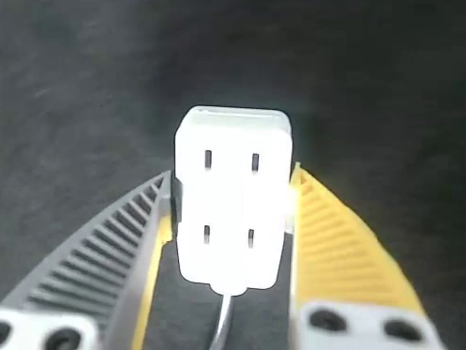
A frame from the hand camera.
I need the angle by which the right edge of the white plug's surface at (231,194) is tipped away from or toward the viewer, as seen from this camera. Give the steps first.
Normal (right, down, forward): x=-0.03, y=0.49, z=-0.87
Result: Toward by 2°.
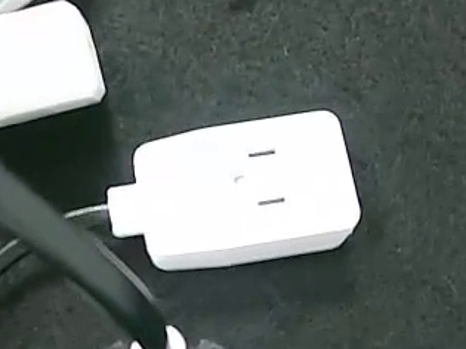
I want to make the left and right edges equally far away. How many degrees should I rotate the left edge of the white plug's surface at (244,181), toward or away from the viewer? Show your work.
Normal (right, down, forward): x=0.04, y=-0.28, z=-0.96
Result: Turn it away from the viewer by 4°.
